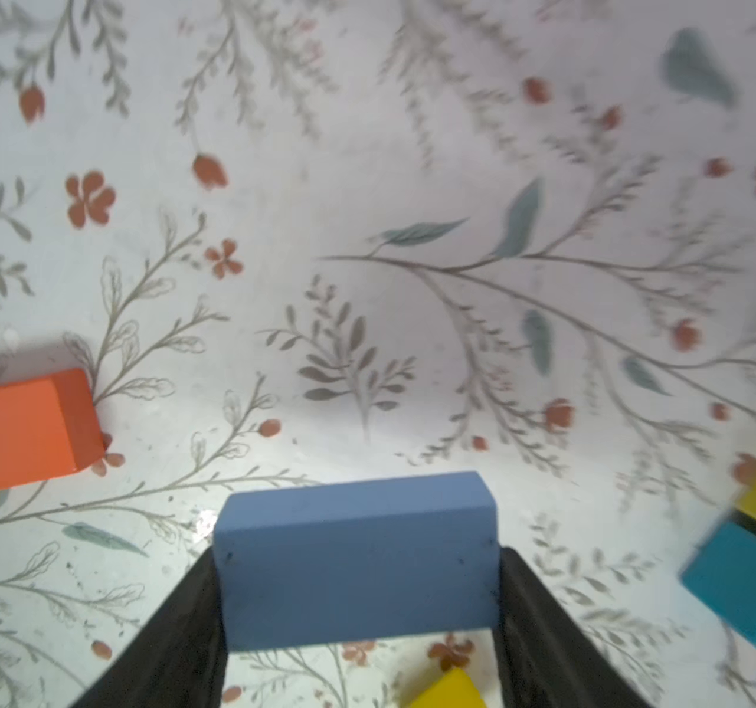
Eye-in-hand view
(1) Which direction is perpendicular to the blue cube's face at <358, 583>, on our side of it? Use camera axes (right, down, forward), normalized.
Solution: [0.05, 0.18, -0.98]
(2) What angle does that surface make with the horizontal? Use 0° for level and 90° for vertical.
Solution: 3 degrees
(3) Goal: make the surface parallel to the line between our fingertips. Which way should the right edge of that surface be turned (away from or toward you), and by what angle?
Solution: 0 degrees
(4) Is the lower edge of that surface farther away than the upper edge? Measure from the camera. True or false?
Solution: True
